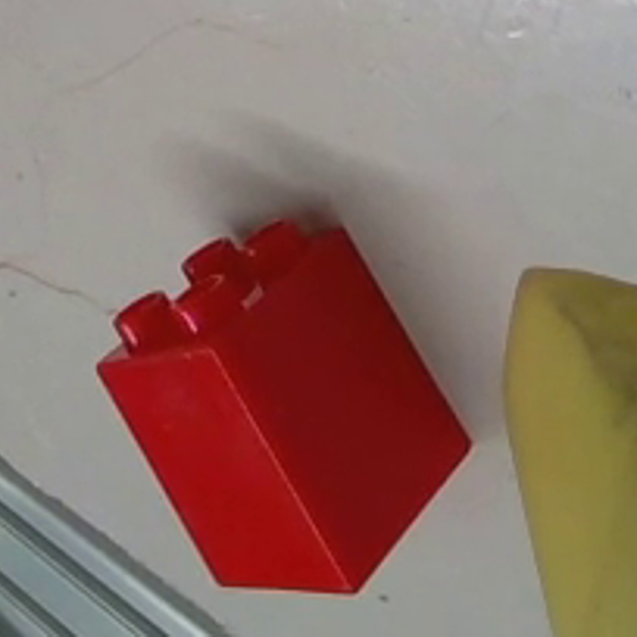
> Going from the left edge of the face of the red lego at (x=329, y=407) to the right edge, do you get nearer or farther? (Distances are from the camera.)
Farther
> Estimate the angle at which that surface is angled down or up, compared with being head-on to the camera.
Up by 5°
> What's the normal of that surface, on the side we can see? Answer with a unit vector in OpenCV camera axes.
[0.61, -0.12, -0.78]
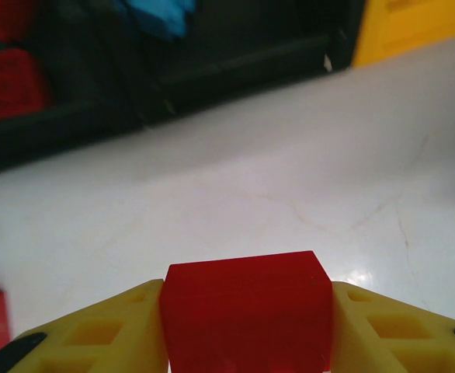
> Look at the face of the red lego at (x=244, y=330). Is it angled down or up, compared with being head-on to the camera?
Down
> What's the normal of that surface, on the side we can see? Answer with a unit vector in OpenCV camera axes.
[0.00, 0.17, -0.98]
